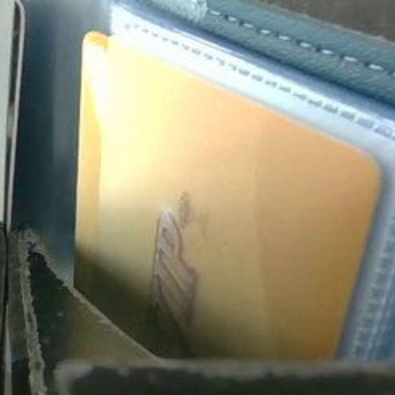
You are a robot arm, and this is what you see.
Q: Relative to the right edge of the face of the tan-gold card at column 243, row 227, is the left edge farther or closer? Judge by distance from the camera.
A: Farther.
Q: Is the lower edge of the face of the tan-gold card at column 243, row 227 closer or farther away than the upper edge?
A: Farther away.
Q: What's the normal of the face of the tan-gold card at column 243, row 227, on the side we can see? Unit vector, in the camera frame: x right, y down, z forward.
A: x=-0.73, y=0.26, z=-0.63
